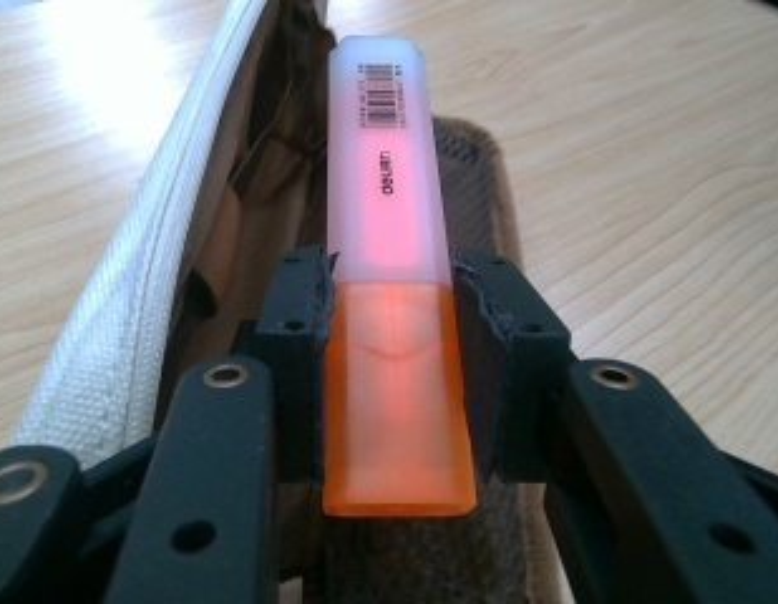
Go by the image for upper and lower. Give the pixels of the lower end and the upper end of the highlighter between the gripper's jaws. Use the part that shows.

388,516 and 379,36

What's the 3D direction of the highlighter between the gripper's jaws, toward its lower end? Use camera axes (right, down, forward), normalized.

(0.02, 0.89, -0.46)

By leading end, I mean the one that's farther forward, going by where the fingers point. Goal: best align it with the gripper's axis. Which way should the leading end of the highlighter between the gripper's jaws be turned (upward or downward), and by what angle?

Turn it 45 degrees downward

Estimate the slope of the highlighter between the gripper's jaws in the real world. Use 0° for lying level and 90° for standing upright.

11 degrees

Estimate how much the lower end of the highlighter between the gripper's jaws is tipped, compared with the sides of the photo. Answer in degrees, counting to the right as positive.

1

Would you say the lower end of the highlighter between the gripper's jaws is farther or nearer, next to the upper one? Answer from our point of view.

Nearer

